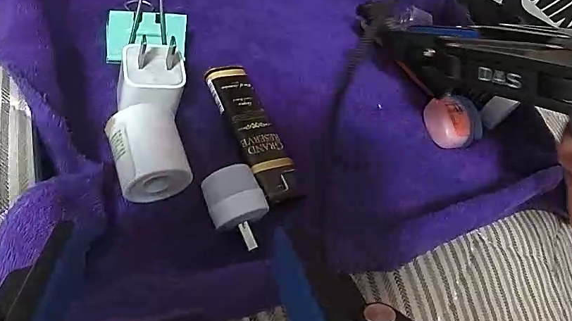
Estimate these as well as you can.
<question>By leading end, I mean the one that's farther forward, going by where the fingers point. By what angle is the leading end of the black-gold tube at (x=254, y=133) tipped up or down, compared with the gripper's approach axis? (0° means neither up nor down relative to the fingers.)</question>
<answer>40° up</answer>
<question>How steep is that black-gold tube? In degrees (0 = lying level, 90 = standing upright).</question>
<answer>1°</answer>
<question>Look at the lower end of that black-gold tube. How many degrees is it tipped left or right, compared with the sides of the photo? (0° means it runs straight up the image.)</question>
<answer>27° right</answer>
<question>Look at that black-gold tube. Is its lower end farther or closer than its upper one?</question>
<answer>closer</answer>
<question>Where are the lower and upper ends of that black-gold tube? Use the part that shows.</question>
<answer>(x=287, y=201) and (x=219, y=65)</answer>
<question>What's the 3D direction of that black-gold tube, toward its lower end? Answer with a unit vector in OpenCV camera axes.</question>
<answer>x=0.43, y=0.83, z=-0.36</answer>
